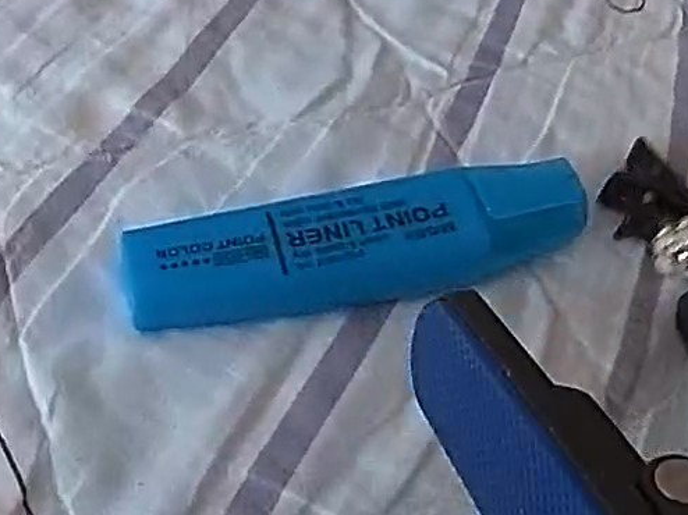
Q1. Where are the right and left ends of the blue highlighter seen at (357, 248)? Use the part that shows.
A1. (586, 196) and (123, 286)

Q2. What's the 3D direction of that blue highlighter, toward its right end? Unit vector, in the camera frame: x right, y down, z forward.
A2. (0.94, -0.16, 0.29)

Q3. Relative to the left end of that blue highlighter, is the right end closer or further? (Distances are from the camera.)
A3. further

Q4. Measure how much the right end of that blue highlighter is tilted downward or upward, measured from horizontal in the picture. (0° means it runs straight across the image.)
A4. upward by 11 degrees

